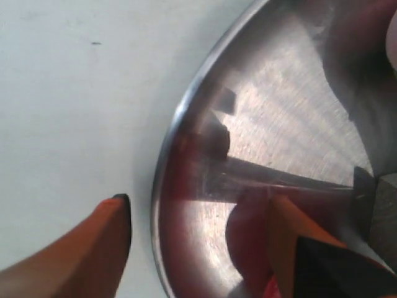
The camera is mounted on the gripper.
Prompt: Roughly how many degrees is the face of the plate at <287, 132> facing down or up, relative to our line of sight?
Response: 21° down

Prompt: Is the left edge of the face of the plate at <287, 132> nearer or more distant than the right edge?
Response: nearer

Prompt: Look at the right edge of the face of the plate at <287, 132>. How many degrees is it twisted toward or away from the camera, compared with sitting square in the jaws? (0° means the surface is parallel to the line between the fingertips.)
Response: 12° away

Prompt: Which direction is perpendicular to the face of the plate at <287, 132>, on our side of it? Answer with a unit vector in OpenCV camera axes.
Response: [0.21, 0.36, -0.91]

